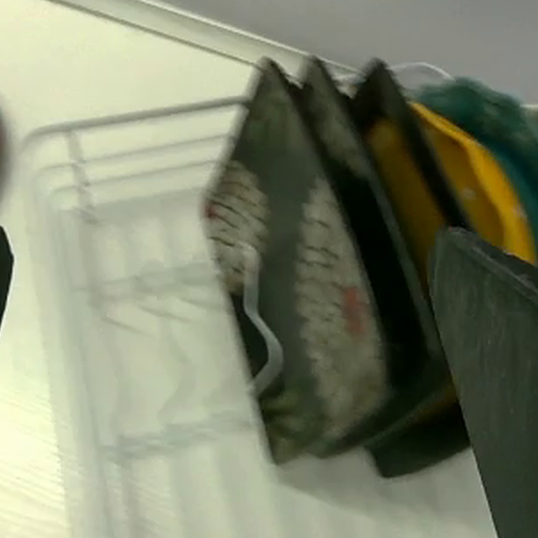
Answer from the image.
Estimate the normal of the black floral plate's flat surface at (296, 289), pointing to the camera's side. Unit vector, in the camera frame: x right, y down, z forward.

(-0.92, 0.15, -0.36)

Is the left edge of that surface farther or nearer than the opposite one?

farther

